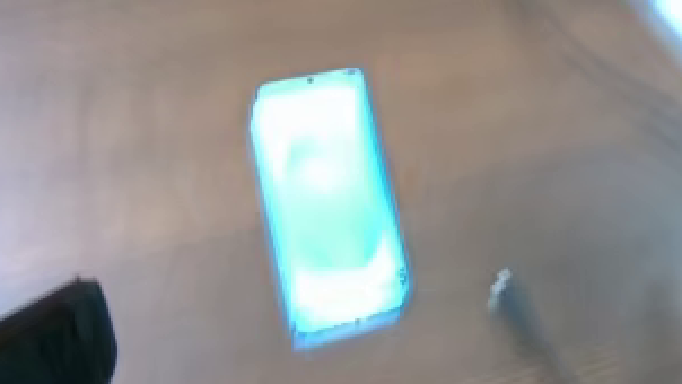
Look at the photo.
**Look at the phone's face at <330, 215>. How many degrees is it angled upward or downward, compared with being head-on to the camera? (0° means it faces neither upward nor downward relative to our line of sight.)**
1° up

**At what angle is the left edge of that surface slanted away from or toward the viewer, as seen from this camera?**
2° toward

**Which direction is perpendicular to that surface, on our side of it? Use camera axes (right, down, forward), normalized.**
[0.05, -0.06, -1.00]

